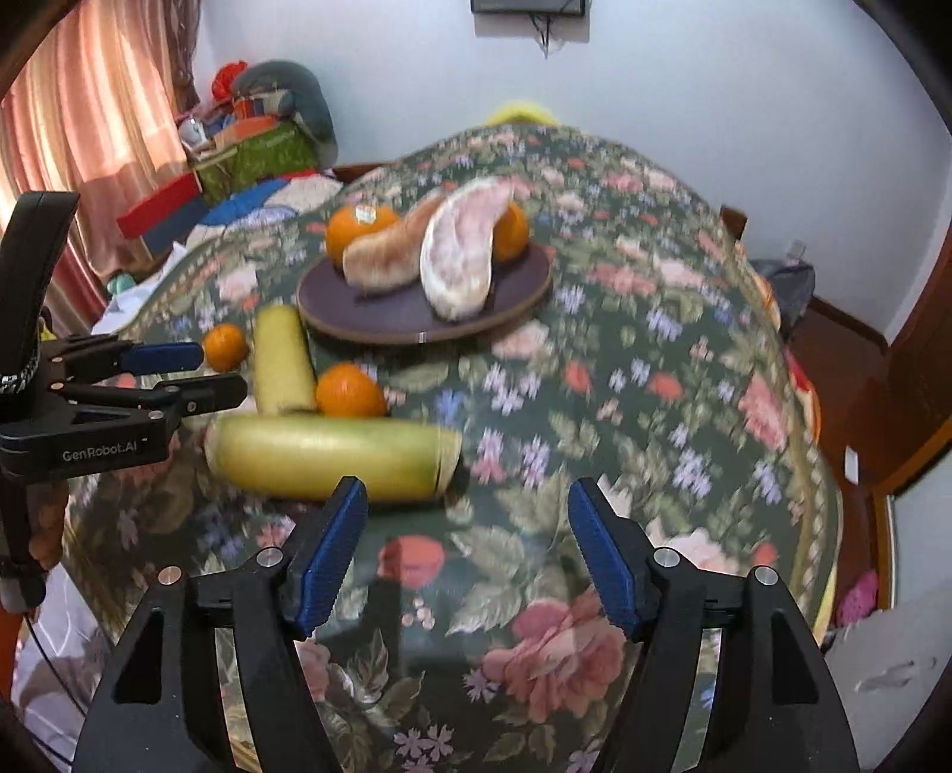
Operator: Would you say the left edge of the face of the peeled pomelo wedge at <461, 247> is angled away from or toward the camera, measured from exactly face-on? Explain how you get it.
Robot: Normal (right, down, forward): (-0.16, -0.22, -0.96)
Result: away
